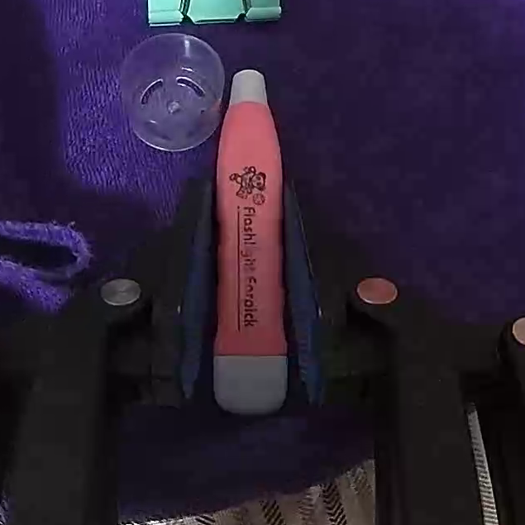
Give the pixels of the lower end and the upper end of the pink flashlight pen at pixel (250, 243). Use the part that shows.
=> (253, 414) and (246, 70)
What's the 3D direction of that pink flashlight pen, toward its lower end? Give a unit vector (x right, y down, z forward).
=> (0.03, 0.98, -0.20)
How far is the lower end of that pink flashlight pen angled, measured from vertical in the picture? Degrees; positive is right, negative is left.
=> 1
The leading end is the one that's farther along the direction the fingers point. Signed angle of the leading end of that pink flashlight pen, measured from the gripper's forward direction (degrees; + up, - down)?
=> 41
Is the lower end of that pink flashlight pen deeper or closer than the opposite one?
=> closer
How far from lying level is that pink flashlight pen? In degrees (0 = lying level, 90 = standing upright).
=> 1°
